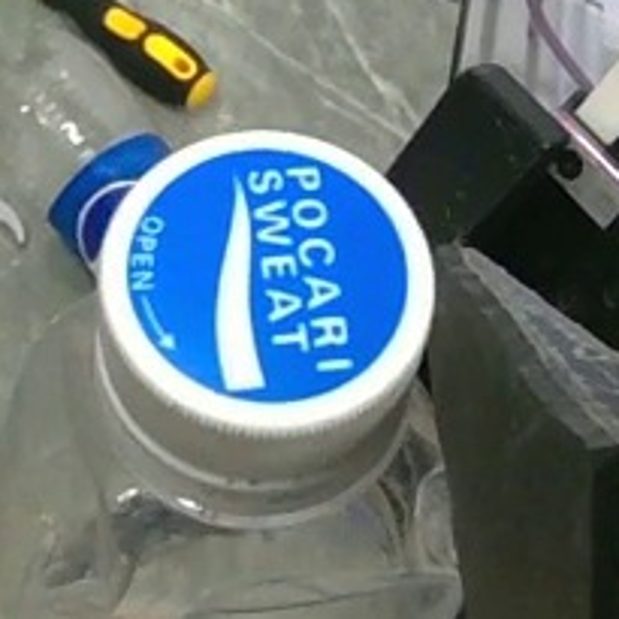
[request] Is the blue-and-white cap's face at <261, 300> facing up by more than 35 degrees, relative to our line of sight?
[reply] No
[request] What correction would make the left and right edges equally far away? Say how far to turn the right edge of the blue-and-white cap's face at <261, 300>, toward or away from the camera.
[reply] Turn it 6 degrees toward the camera
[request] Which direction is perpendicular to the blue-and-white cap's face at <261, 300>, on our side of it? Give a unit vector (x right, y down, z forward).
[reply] (0.12, -0.37, -0.92)
